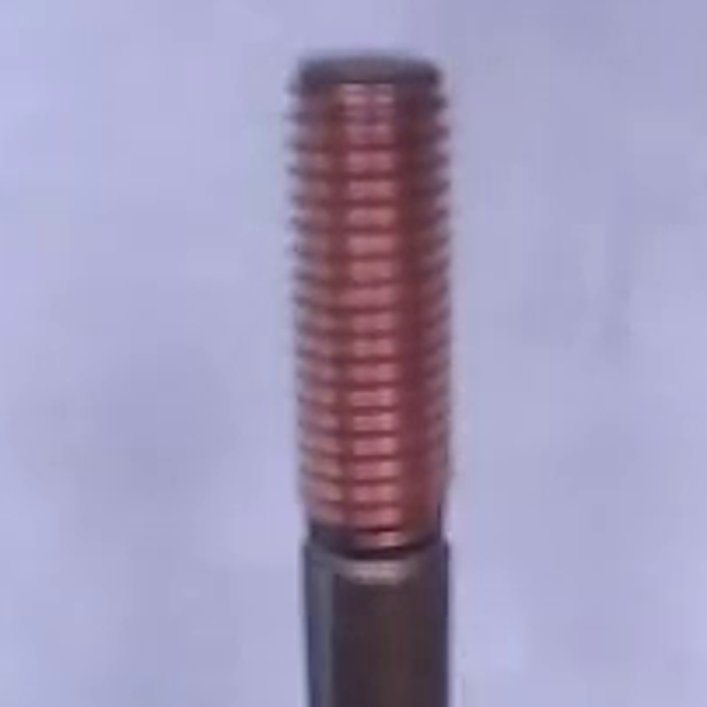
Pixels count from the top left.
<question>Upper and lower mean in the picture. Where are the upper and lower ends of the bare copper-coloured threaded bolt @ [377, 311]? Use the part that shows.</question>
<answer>[369, 57] and [384, 551]</answer>
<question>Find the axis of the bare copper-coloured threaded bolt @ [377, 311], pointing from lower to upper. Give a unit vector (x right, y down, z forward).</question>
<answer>[-0.03, -0.99, -0.14]</answer>
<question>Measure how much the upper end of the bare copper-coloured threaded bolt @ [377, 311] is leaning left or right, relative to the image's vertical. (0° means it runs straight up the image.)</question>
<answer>2 degrees left</answer>
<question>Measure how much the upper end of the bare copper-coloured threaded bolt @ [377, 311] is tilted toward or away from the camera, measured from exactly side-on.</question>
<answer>7 degrees toward</answer>
